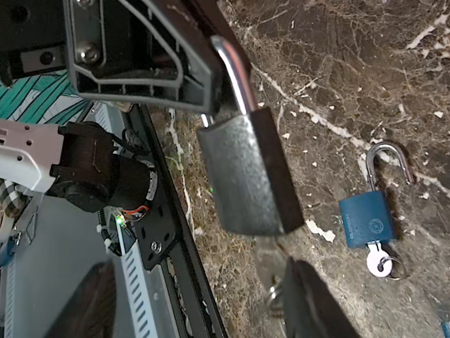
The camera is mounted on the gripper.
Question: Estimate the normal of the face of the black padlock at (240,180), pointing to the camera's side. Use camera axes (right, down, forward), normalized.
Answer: [-0.74, 0.26, -0.62]

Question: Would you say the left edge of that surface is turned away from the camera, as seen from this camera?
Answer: Yes

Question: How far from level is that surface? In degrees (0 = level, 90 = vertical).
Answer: 28 degrees

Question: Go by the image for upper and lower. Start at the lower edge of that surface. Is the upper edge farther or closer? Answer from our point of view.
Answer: Closer

